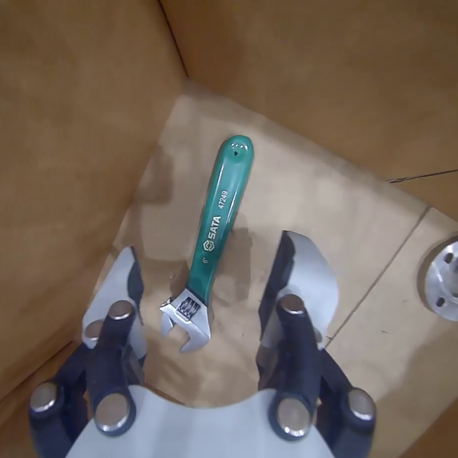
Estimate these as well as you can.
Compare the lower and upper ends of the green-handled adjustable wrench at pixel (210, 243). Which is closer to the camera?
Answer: Upper.
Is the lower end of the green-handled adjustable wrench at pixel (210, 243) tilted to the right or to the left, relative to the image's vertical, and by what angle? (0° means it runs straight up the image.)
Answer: Left by 17°.
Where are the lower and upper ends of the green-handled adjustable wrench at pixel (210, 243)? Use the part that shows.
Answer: (178, 350) and (242, 135)
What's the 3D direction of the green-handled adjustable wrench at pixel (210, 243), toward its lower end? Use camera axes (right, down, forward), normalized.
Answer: x=-0.29, y=0.95, z=0.11
